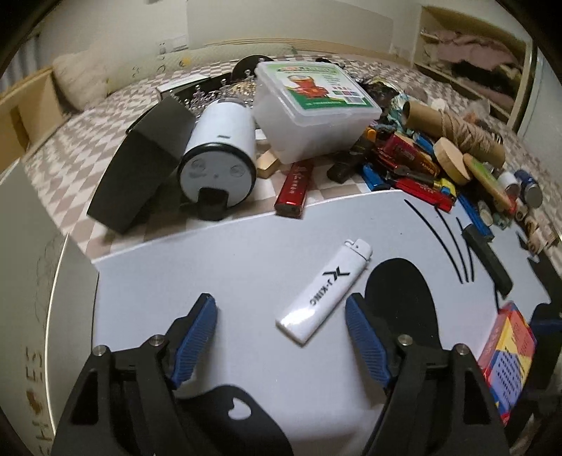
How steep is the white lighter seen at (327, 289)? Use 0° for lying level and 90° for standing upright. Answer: 4 degrees
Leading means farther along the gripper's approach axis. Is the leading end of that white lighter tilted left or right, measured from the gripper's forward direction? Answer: Right
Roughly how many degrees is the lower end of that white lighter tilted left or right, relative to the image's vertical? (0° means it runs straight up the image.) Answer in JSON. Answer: {"direction": "left", "degrees": 39}
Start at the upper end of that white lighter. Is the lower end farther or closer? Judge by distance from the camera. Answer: Closer
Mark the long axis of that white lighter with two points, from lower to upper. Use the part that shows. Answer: (287, 335) and (364, 240)
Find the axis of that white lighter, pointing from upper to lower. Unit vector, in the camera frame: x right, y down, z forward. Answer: (-0.67, 0.61, -0.42)
